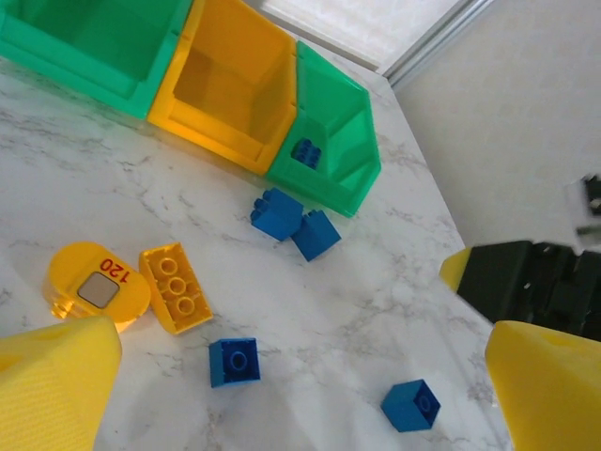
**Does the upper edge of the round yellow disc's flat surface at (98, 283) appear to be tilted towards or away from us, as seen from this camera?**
Away from us.

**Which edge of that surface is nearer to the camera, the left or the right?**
The left edge.

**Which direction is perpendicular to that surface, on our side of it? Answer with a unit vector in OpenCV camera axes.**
x=0.59, y=-0.44, z=-0.68

